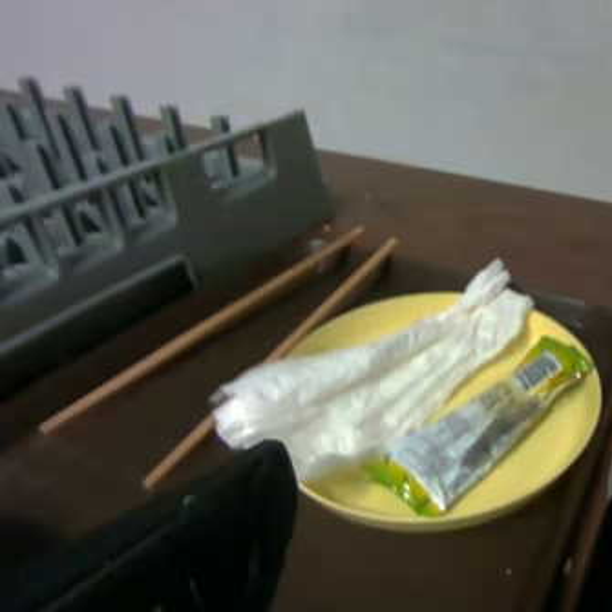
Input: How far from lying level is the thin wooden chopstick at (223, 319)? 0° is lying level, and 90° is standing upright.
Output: 3 degrees
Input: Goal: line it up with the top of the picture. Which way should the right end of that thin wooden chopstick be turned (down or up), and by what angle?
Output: Turn it down by 31 degrees
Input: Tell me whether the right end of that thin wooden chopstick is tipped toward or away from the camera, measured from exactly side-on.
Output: Away
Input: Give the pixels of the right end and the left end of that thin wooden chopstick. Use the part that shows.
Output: (365, 233) and (39, 430)
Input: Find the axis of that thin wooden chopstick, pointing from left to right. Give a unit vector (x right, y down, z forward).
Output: (0.70, -0.51, 0.50)
